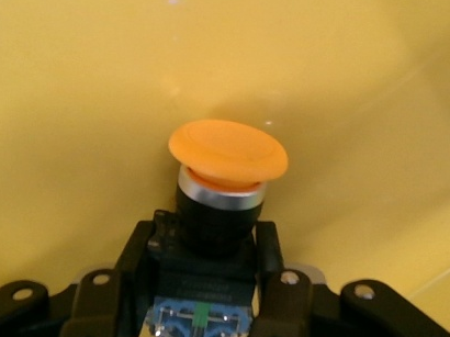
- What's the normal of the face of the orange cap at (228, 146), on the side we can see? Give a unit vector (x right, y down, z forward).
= x=0.13, y=-0.81, z=-0.57
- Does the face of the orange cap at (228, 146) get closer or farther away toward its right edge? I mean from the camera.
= Farther away.
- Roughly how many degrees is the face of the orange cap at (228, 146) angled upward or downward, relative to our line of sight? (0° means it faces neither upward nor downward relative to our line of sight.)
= Upward by 58 degrees.
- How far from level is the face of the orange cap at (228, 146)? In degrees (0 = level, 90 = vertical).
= 79 degrees.
